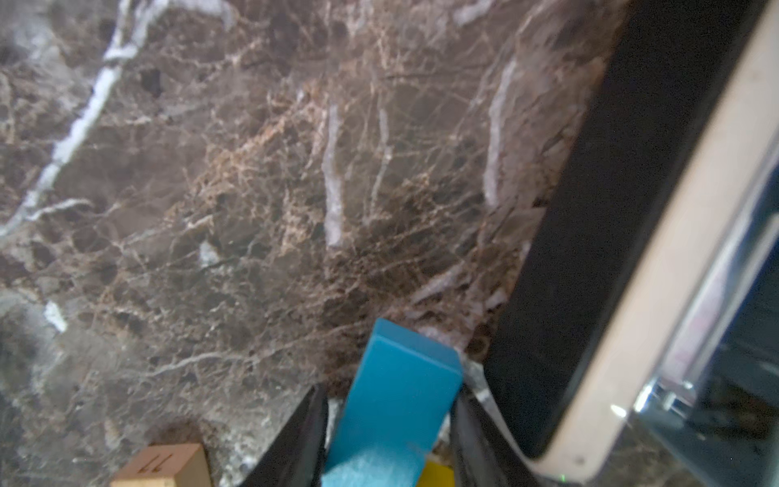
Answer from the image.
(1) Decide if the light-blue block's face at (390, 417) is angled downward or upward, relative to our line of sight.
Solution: Down
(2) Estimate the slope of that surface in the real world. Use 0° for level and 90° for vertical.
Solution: 2 degrees
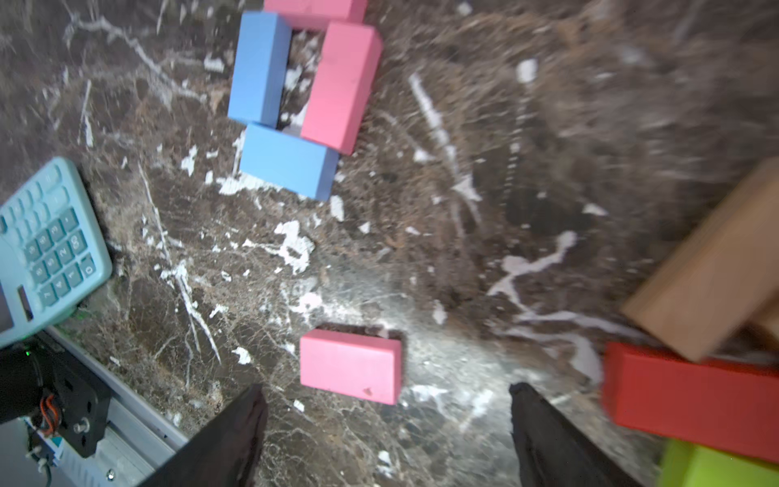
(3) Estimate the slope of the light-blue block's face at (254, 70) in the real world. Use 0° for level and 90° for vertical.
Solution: 0 degrees
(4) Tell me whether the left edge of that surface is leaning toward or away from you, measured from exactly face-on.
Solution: Away
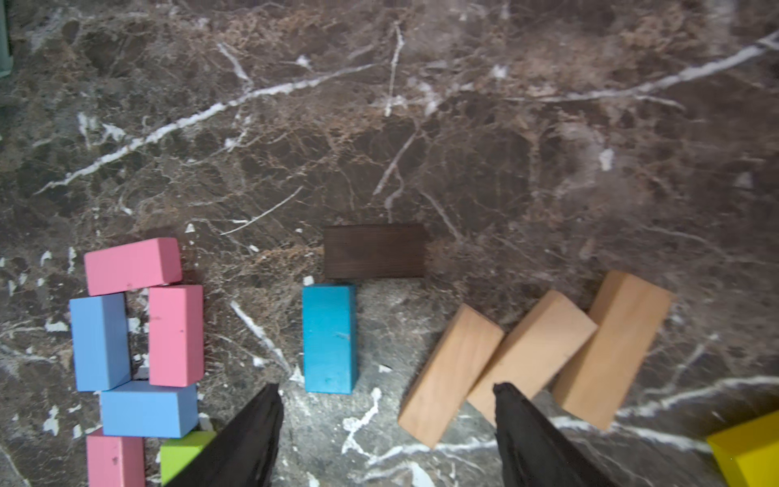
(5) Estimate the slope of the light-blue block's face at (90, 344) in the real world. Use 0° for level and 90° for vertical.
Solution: 1 degree
